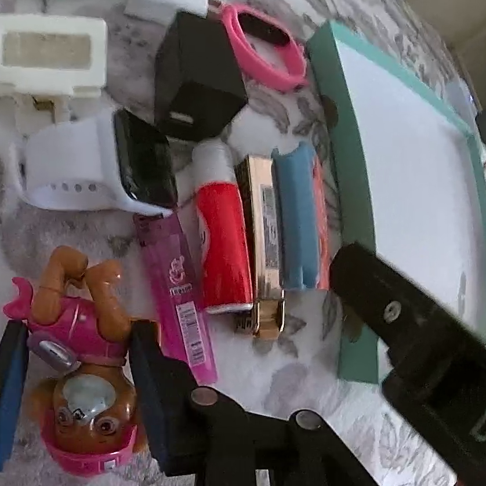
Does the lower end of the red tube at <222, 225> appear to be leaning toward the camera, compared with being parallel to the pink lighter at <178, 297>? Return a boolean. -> True
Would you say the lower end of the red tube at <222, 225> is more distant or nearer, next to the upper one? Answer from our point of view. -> Nearer.
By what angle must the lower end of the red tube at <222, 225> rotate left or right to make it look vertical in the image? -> Turn it left by 7 degrees.
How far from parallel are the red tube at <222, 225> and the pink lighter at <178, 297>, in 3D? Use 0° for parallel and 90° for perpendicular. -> 17 degrees.
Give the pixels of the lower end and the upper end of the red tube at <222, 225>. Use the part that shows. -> <229, 312> and <208, 140>
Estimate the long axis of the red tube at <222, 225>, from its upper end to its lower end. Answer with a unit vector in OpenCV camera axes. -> x=0.12, y=0.97, z=-0.23
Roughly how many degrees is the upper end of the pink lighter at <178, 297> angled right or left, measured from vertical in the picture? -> Left by 17 degrees.
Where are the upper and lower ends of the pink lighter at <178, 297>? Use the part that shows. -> <150, 209> and <202, 386>
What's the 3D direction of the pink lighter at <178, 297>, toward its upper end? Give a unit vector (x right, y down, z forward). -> x=-0.33, y=-0.95, z=0.01
